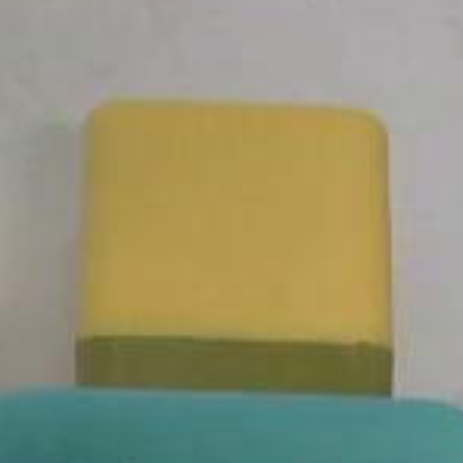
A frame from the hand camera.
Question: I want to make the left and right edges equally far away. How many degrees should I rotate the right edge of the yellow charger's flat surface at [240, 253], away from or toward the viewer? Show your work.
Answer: Normal (right, down, forward): (-0.02, -0.40, -0.91)
Result: Turn it 1 deg away from the viewer.

